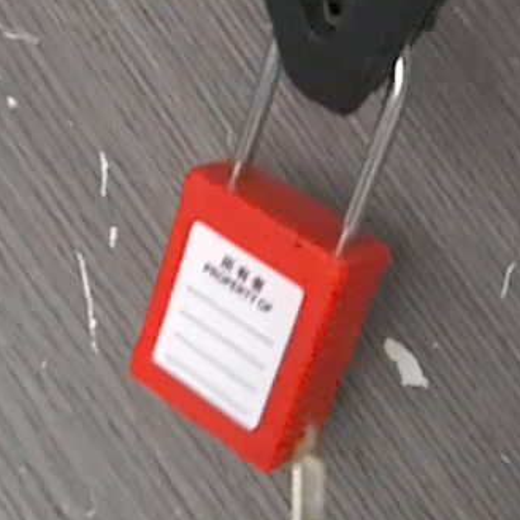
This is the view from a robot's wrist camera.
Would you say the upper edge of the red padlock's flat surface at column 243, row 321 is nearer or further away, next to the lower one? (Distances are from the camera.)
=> nearer
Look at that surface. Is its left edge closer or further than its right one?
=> further
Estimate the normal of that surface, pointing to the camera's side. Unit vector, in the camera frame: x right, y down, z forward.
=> (-0.38, 0.09, -0.92)
